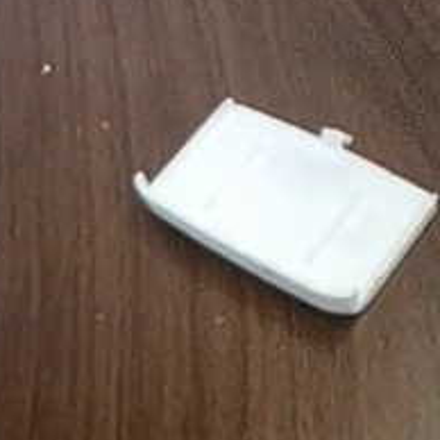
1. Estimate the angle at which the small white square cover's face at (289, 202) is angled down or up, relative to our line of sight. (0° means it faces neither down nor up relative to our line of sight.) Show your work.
Normal (right, down, forward): x=-0.12, y=-0.67, z=-0.73
Result: Up by 44 deg
